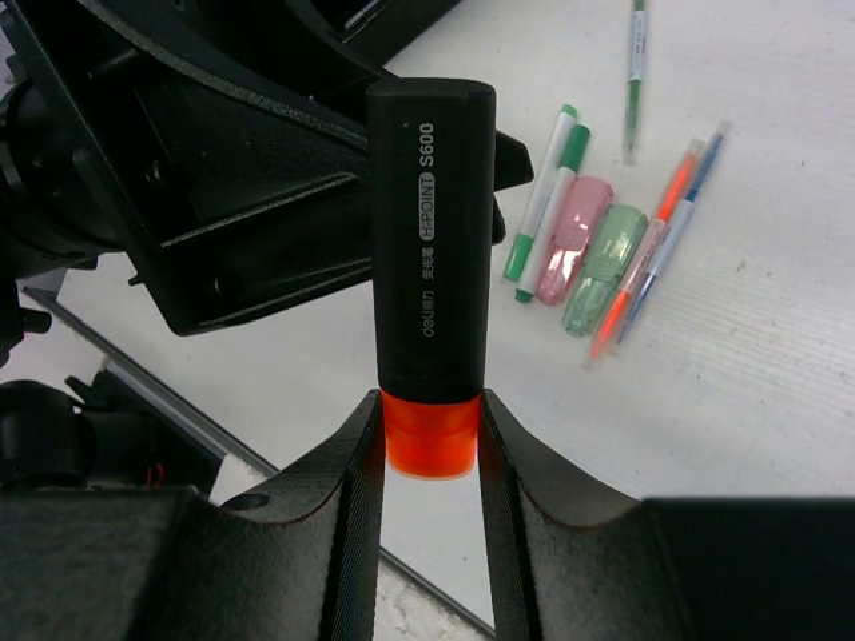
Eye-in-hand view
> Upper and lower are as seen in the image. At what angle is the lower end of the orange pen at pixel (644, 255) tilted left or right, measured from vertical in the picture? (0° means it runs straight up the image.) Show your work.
Ends: lower (593, 359); upper (699, 140)
Result: 26 degrees left
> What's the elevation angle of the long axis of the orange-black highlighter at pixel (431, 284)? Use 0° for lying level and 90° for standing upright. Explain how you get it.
Ends: upper (431, 79); lower (431, 478)
Axis, lower to upper (right, down, forward): [0.00, -0.91, -0.42]
Up: [-0.45, -0.15, -0.88]
Result: 30 degrees
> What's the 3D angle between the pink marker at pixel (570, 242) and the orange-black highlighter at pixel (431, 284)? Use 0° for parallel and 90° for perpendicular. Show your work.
Ends: upper (595, 177); lower (546, 303)
Axis, lower to upper (right, down, forward): [0.35, -0.93, -0.08]
Other ends: upper (431, 79); lower (431, 478)
Other axis, lower to upper: [0.00, -0.91, -0.42]
Result: 29 degrees
